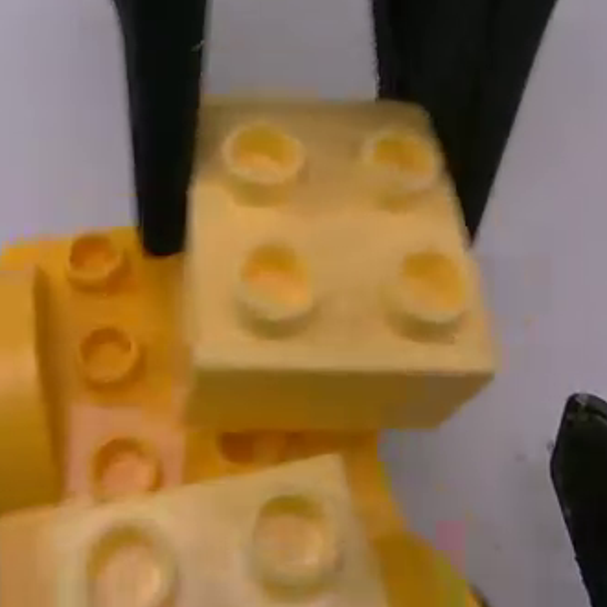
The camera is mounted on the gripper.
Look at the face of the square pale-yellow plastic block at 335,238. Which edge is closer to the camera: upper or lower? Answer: Lower.
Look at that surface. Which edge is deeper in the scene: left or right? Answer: Right.
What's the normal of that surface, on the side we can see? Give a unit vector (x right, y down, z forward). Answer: x=0.15, y=-0.41, z=-0.90
